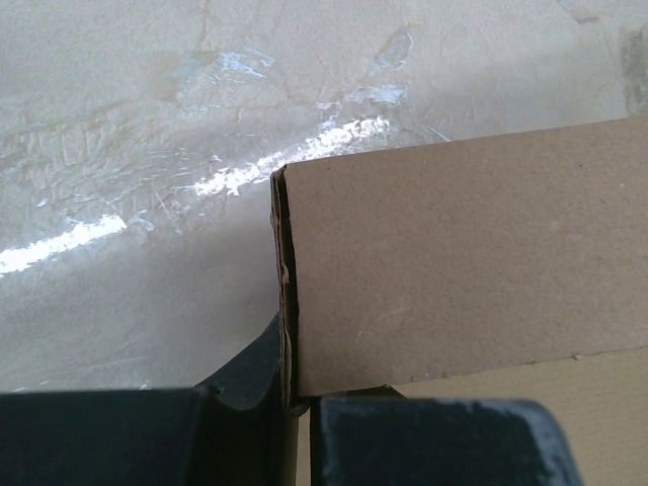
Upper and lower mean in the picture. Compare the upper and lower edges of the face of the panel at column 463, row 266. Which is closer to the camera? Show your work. Normal (right, down, forward): (-0.03, -0.30, -0.95)
Result: the lower edge
